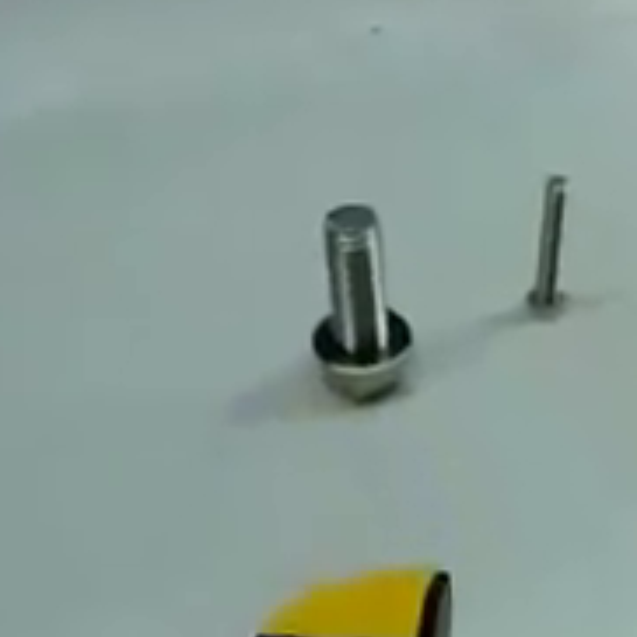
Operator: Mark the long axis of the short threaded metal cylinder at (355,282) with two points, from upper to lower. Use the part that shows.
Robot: (349,204) and (363,360)
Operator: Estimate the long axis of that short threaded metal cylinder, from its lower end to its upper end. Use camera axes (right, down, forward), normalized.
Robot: [-0.11, -0.80, -0.59]
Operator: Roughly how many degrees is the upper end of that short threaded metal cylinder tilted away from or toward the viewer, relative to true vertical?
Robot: 4° away from the viewer
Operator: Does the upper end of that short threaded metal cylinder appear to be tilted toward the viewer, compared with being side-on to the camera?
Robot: Yes
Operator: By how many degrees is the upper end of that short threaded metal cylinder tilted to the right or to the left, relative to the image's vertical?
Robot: 5° to the left
